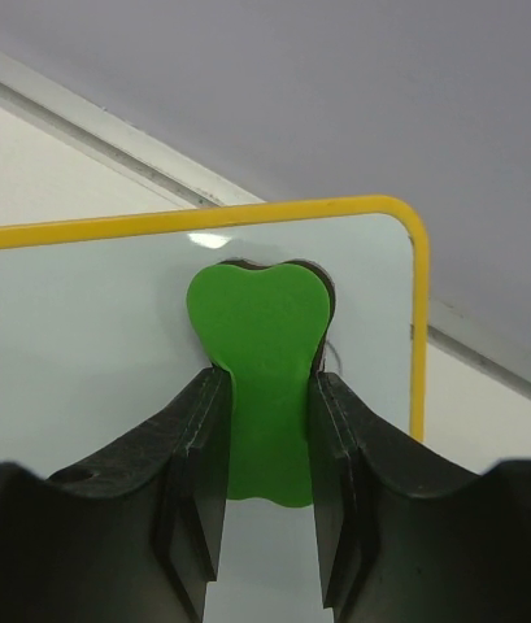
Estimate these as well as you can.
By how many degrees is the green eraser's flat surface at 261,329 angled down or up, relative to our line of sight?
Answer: down by 8 degrees
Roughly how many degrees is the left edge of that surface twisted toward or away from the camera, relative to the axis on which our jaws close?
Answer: away by 6 degrees
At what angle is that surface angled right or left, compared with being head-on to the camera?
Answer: left by 7 degrees
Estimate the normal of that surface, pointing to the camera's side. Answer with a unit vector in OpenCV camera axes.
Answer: x=-0.11, y=0.10, z=-0.99
